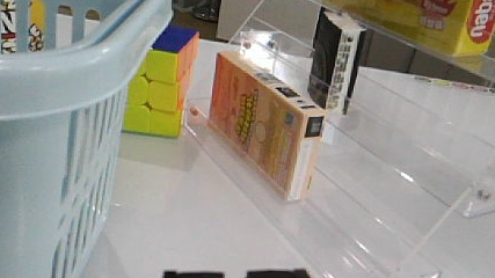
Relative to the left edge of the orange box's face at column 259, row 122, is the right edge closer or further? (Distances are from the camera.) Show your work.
Normal (right, down, forward): [-0.85, 0.11, -0.51]
Result: Closer
